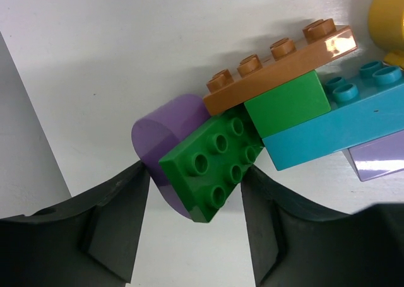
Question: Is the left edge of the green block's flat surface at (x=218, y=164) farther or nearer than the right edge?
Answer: Nearer

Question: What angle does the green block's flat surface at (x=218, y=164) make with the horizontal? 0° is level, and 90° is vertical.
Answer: 63 deg

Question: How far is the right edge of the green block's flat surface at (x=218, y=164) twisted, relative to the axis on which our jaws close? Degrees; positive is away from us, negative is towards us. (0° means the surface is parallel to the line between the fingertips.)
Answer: 41

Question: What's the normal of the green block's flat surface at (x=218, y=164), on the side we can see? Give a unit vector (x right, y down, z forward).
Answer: x=0.65, y=-0.12, z=-0.75

